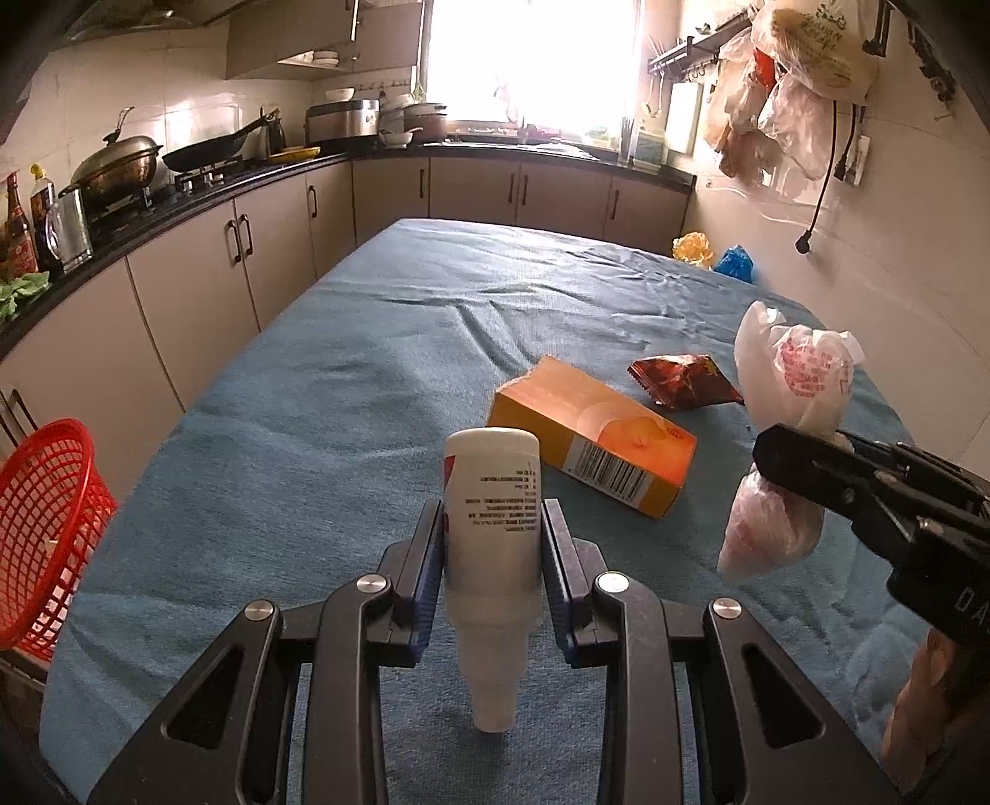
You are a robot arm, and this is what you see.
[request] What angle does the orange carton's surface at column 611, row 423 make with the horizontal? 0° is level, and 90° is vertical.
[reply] 0 degrees
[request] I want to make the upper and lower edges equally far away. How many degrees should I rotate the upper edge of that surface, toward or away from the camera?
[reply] turn it toward the camera by 48 degrees
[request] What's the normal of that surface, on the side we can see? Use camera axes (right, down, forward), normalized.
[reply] (0.10, -0.75, -0.65)
